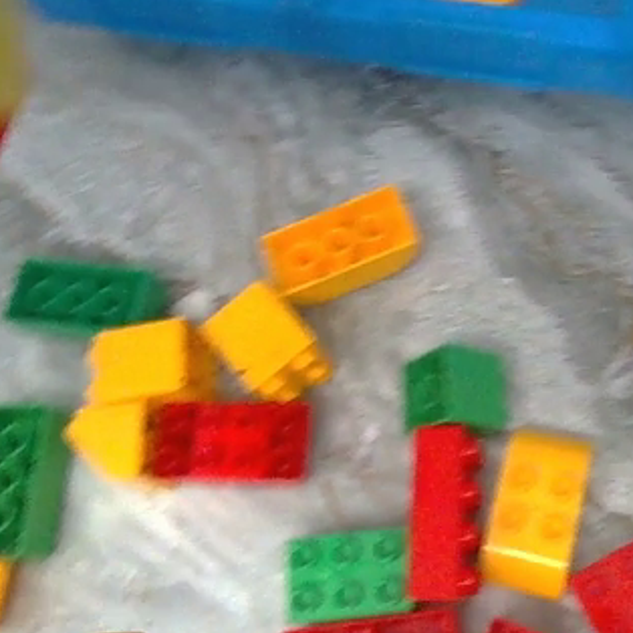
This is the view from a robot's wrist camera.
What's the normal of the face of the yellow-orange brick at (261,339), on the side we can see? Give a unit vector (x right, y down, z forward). (-0.28, -0.37, -0.89)
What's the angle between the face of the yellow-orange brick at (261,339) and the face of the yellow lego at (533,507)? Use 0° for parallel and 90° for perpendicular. 3 degrees.
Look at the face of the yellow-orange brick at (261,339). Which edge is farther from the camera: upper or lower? Upper.
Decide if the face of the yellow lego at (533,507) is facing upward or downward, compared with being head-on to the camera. Up.
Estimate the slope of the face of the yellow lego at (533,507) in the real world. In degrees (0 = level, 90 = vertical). 3 degrees.
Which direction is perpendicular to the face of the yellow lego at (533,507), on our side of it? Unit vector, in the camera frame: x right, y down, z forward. (-0.26, -0.41, -0.87)
